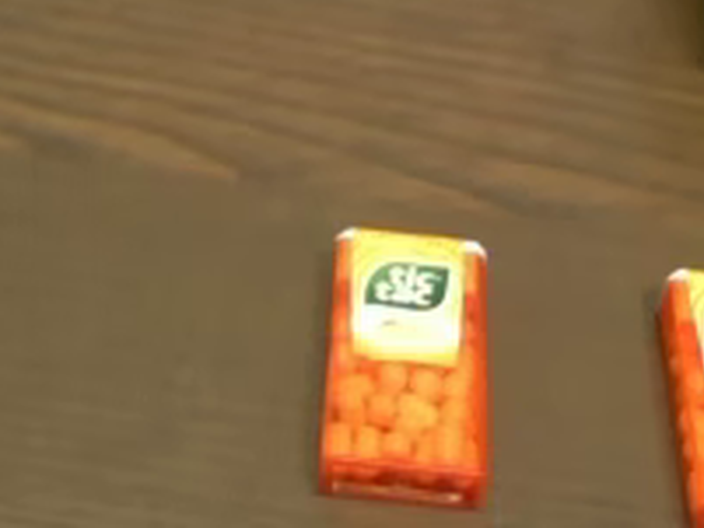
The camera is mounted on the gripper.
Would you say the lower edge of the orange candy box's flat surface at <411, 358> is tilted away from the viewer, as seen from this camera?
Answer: No
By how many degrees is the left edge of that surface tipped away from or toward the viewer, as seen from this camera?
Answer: Toward by 8°
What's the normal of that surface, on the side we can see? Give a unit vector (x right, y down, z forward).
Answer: (0.08, -0.57, -0.82)
